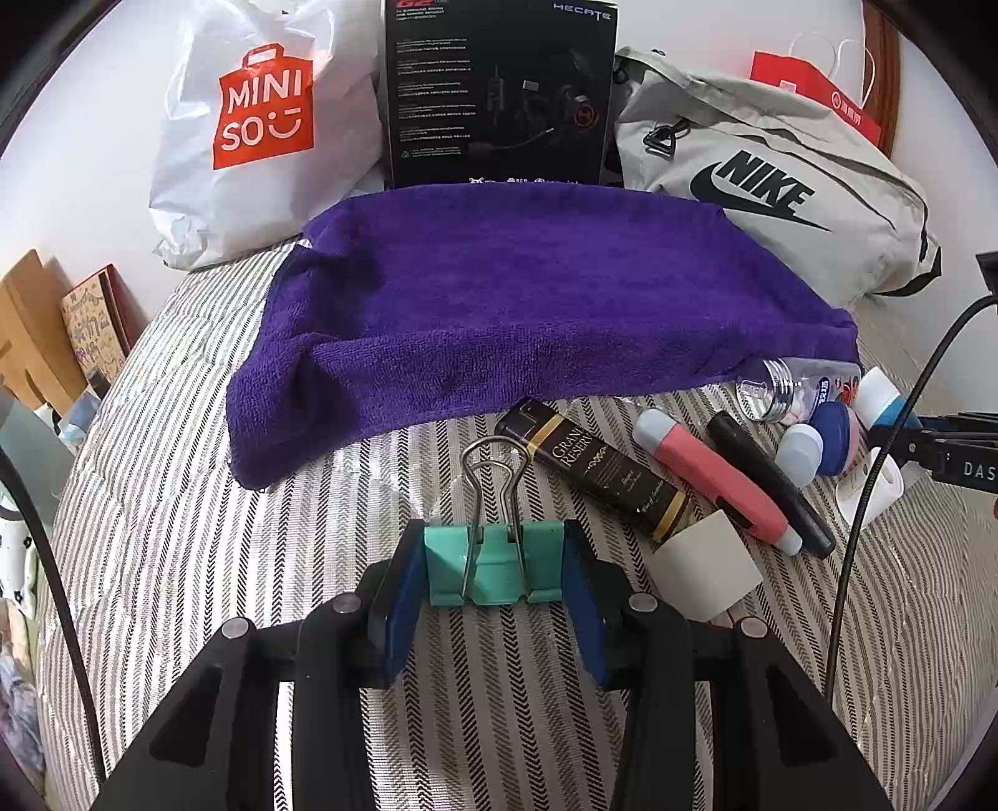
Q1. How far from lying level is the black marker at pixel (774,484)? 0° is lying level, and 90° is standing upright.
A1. 0 deg

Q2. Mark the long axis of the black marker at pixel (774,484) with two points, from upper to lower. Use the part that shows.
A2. (712,417) and (830,554)

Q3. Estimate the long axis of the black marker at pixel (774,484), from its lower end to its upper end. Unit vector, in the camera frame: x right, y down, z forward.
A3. x=-0.52, y=-0.64, z=0.56

